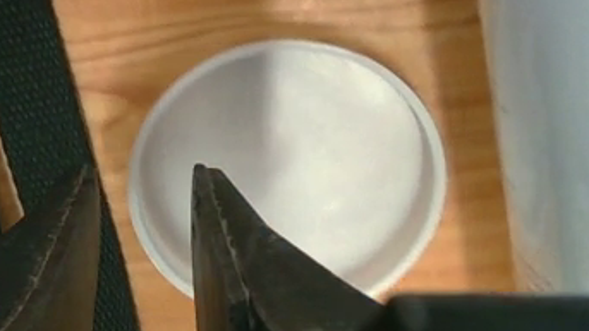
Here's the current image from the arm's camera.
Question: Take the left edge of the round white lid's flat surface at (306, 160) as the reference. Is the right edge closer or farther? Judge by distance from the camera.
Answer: farther

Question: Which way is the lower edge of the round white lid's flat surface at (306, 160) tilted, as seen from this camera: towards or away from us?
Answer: away

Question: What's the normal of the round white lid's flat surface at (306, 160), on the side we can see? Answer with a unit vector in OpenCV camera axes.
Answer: x=0.13, y=0.43, z=-0.89

